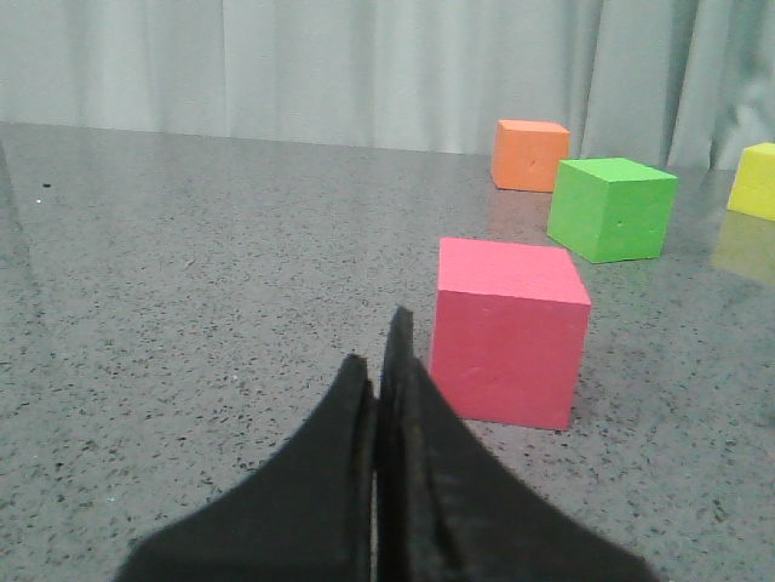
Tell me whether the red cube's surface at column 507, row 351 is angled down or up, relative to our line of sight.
Down

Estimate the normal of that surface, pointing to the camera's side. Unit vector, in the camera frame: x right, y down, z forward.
(-0.12, 0.41, -0.90)

